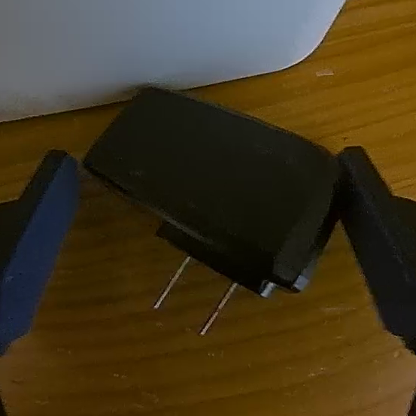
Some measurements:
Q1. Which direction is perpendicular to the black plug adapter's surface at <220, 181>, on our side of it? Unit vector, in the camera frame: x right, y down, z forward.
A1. x=-0.07, y=-0.29, z=-0.96

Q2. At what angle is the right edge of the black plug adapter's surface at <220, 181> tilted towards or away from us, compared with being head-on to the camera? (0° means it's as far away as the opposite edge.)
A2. 3° towards us

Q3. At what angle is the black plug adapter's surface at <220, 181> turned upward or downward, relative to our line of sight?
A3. 20° upward

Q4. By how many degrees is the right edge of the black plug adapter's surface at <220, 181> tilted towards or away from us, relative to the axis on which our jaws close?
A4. 4° towards us

